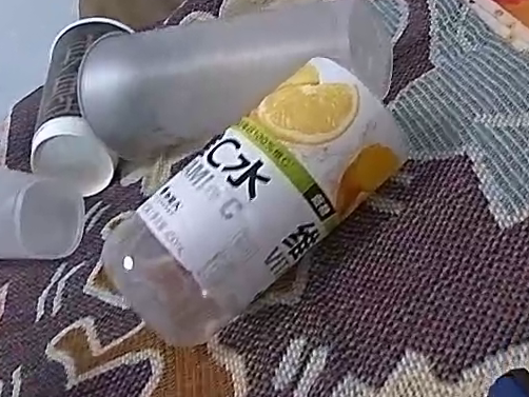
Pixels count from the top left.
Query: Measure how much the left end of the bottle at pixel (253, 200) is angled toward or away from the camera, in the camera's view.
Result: 4° toward the camera
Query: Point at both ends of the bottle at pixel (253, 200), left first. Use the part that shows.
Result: (136, 312) and (368, 87)
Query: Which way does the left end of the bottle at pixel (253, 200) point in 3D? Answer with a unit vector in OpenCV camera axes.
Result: (-0.72, 0.69, -0.08)
